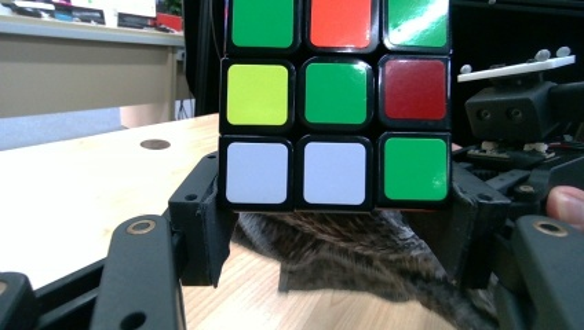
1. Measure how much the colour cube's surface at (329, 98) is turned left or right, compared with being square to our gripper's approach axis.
0°
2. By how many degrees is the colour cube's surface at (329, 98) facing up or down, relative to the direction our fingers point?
16° up
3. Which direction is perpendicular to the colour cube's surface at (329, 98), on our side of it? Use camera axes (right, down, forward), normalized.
[0.00, 0.03, -1.00]
